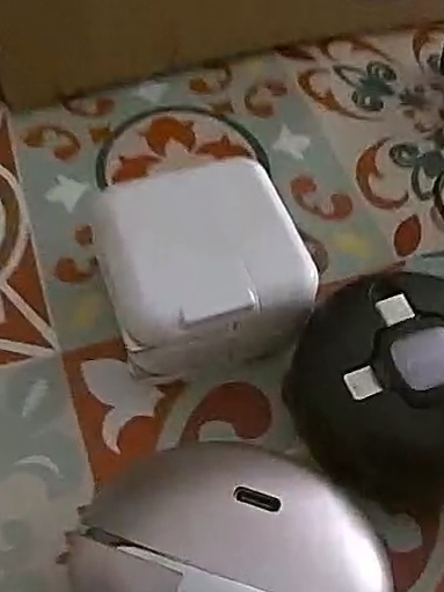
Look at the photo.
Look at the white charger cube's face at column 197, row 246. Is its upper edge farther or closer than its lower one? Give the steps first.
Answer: Normal (right, down, forward): x=0.07, y=-0.51, z=-0.86
Result: Farther
